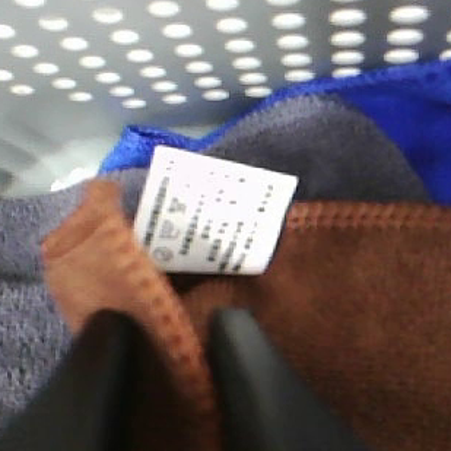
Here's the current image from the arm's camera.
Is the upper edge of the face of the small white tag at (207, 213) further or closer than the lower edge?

Closer

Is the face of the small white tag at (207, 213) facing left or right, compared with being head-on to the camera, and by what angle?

Right by 16°

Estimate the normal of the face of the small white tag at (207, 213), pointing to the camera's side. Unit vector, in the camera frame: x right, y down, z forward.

x=0.25, y=0.53, z=-0.81

